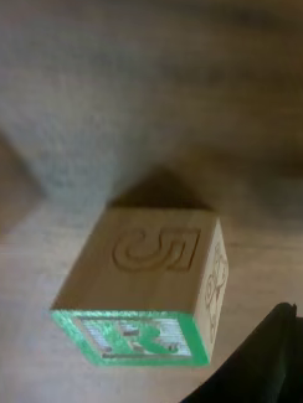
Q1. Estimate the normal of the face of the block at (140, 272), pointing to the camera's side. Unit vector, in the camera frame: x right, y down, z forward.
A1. [-0.23, -0.69, -0.68]

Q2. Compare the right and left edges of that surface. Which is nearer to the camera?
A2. Right.

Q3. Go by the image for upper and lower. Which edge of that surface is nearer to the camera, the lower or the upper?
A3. Lower.

